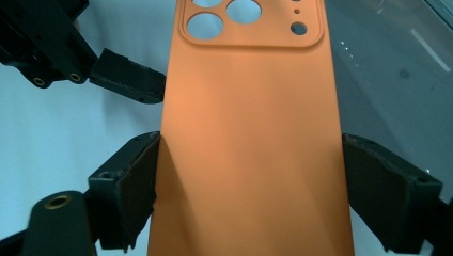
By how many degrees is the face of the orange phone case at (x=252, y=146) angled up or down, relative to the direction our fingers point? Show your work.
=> Normal (right, down, forward): x=-0.03, y=-0.25, z=-0.97
Fingers: x=-0.01, y=-0.31, z=0.95
Result: 32 degrees up
